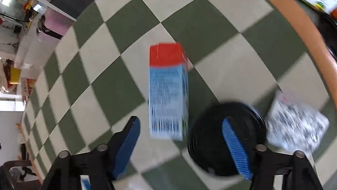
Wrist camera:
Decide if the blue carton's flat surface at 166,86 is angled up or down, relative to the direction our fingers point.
Up
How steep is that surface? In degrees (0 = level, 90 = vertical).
3 degrees
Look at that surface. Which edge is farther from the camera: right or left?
Left
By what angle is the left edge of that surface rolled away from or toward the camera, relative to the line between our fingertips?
Away by 9 degrees
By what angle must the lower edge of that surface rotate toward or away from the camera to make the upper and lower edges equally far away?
Turn it away from the camera by 4 degrees
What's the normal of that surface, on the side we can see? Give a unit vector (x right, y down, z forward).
(-0.23, -0.01, -0.97)
